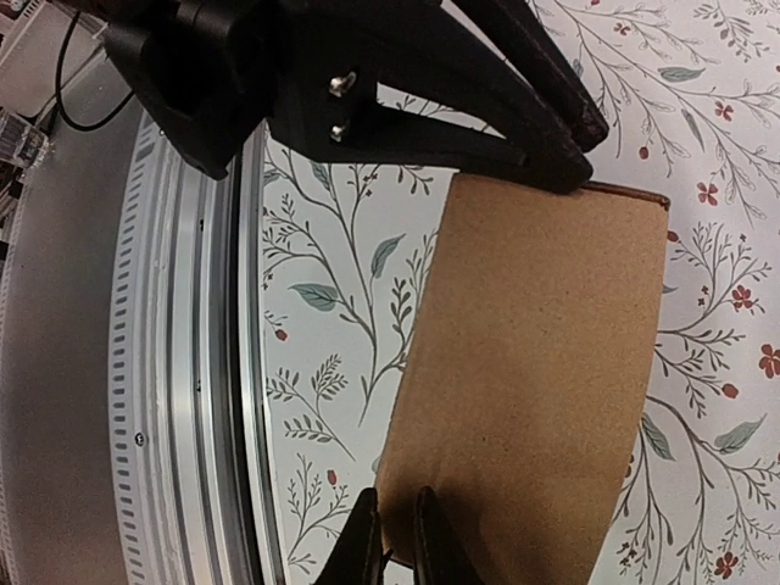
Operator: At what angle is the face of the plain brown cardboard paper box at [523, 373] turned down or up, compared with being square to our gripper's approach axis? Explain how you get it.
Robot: Normal (right, down, forward): (-0.34, -0.24, -0.91)
Fingers: (0.00, -0.42, 0.91)
Result: 40 degrees up
